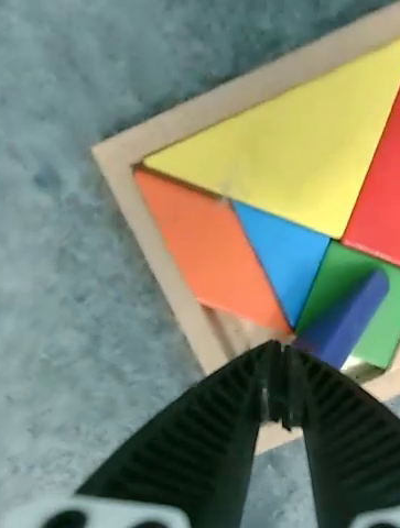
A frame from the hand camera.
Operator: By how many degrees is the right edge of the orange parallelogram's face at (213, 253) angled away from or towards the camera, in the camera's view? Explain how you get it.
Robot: Normal (right, down, forward): (-0.19, 0.19, -0.96)
Result: 10° towards.
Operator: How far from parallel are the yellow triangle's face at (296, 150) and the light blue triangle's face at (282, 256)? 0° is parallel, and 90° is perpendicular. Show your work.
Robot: Normal (right, down, forward): (-0.19, 0.17, -0.97)
Other normal: (-0.19, 0.17, -0.97)
Result: 0°.
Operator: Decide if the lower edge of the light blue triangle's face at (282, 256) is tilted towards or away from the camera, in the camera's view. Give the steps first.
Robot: Normal (right, down, forward): (-0.19, 0.17, -0.97)
Result: Away.
